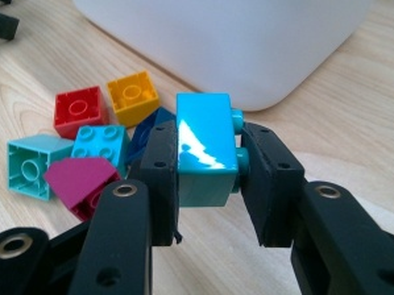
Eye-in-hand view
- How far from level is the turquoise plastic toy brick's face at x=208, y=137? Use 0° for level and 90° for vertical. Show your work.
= Normal (right, down, forward): (-0.01, -0.56, -0.83)
Up: (-0.05, -0.55, -0.83)
Result: 2 deg
